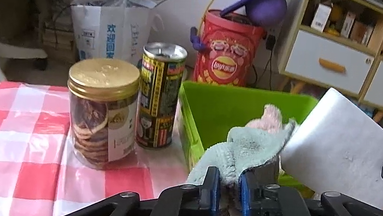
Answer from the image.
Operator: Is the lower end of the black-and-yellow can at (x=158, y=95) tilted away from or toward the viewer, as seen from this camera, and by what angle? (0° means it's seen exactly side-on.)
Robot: Away by 29°
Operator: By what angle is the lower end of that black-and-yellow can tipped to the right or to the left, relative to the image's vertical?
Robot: Left by 8°
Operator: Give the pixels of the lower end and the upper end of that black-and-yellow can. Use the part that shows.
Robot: (x=152, y=148) and (x=166, y=43)
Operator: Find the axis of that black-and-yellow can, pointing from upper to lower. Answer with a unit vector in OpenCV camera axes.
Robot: x=-0.17, y=0.86, z=0.48
